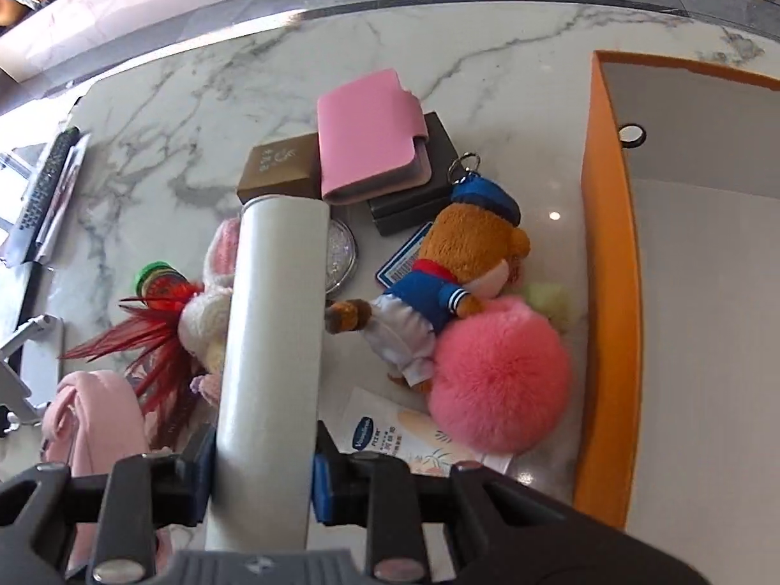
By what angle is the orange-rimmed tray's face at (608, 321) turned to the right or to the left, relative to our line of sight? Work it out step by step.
Normal (right, down, forward): (-0.97, -0.05, 0.25)
Result: 78° to the left

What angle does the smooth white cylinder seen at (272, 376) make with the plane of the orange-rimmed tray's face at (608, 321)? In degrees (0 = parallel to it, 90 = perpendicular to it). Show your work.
Ends: upper (285, 195); lower (258, 555)
Axis, lower to upper (right, down, forward): (-0.01, -0.94, 0.34)
Other normal: (-0.97, -0.05, 0.25)
Result: 8°

